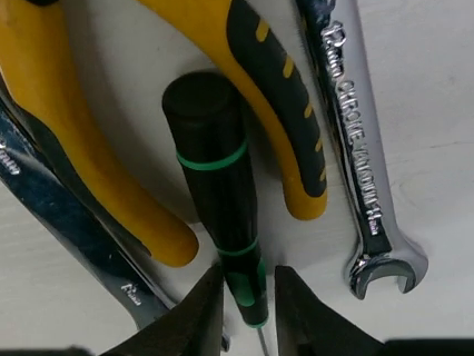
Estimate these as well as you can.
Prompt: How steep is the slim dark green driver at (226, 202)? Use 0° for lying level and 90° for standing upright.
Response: 3°

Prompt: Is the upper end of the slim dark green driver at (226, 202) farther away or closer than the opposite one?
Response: closer

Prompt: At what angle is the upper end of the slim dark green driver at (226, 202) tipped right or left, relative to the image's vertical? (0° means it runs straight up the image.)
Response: 14° left

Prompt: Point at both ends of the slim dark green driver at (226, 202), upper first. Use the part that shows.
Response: (194, 72) and (258, 330)

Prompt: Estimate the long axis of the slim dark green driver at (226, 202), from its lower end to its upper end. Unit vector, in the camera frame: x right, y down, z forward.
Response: [-0.15, -0.70, -0.69]

